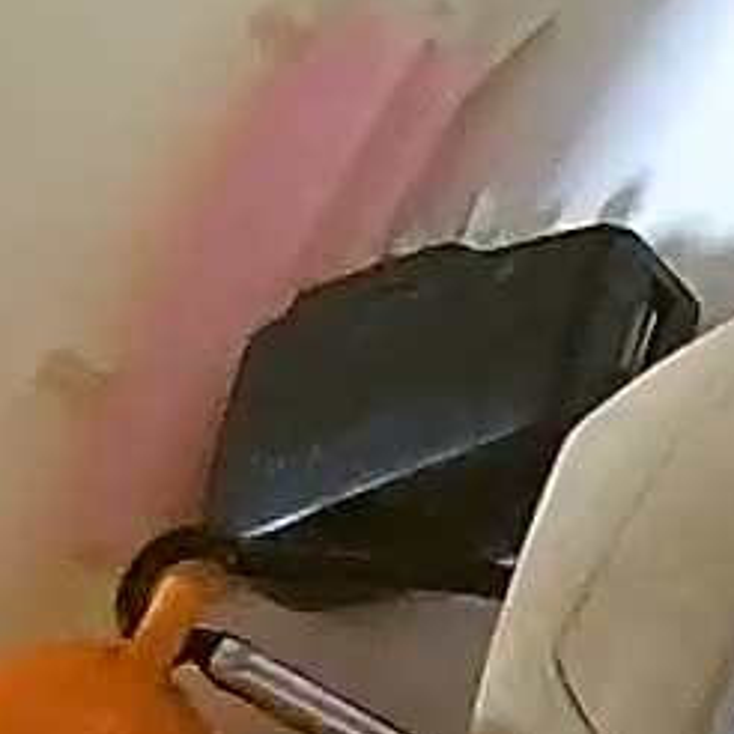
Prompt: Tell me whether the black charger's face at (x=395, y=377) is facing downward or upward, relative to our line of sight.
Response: Up

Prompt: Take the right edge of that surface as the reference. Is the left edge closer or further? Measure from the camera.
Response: Further

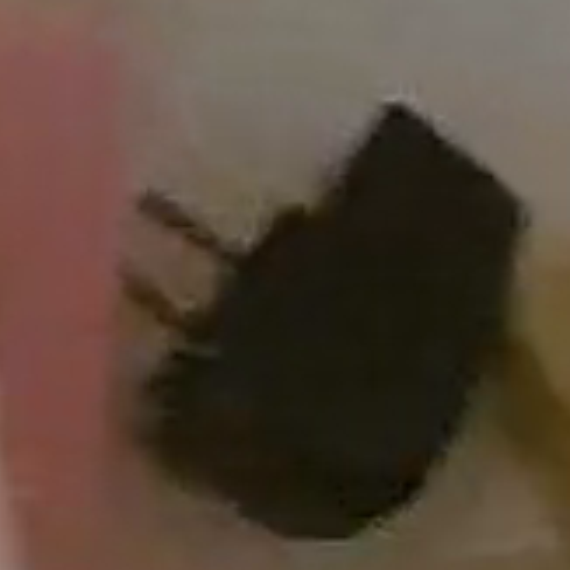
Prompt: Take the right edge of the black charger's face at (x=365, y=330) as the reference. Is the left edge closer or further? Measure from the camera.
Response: Closer

